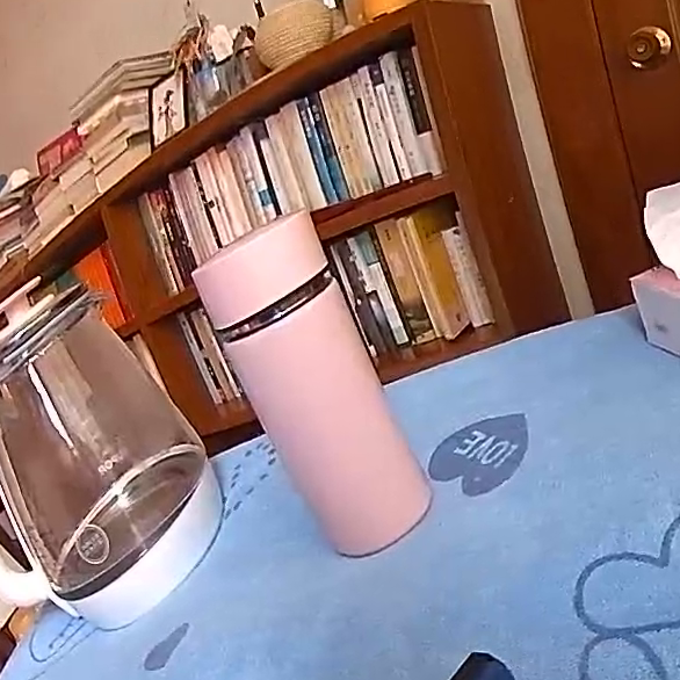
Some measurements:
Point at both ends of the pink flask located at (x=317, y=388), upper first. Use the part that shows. (x=248, y=233) and (x=400, y=537)
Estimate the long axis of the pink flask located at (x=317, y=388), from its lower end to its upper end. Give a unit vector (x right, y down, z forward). x=-0.44, y=-0.87, z=-0.24
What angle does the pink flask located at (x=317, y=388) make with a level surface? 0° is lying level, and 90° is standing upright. 89°
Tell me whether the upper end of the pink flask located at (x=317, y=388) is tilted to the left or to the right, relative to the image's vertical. Left
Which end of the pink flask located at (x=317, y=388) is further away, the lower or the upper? Lower
